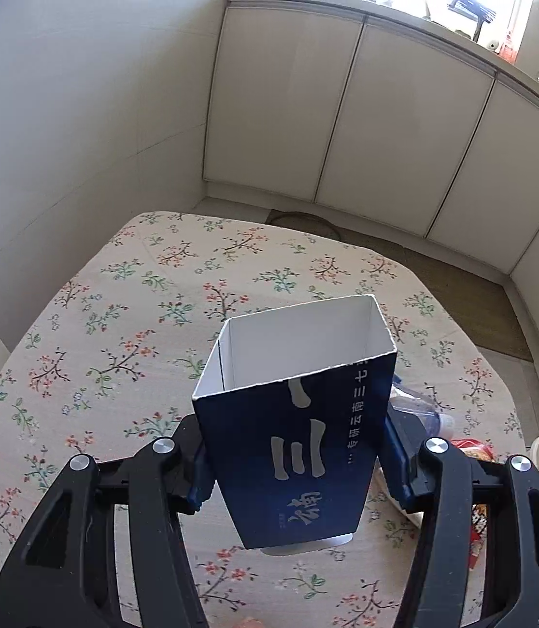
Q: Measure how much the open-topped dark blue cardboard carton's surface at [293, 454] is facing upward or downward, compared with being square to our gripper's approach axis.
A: 5° downward
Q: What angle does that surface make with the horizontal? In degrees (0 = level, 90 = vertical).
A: 62°
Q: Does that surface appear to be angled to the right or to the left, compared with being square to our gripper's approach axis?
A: to the right
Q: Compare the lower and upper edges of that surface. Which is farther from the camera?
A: the lower edge
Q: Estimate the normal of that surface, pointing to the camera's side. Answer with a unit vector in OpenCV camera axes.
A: x=0.06, y=0.34, z=-0.94
